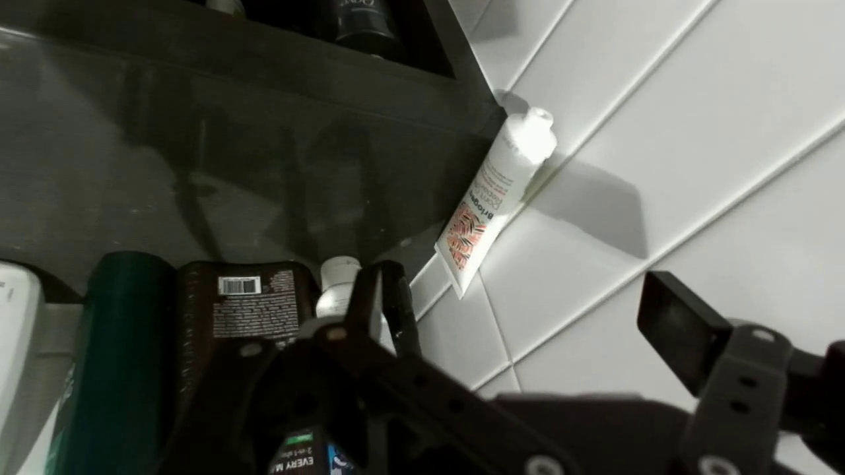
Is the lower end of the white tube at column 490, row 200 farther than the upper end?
Yes
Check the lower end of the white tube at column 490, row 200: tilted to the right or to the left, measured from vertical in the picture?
To the left
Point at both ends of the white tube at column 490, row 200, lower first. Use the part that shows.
column 441, row 286 and column 542, row 108
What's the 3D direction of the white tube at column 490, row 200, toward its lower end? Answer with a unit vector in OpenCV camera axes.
[-0.31, 0.66, 0.68]
